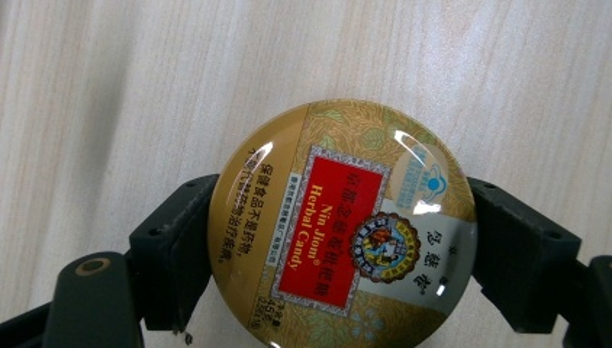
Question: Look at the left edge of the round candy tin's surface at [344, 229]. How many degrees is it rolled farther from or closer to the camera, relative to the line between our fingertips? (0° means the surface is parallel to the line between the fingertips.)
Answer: farther from the camera by 1 degree

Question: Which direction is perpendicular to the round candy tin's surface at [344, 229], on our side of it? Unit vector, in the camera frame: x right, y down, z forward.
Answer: [-0.02, 0.03, -1.00]

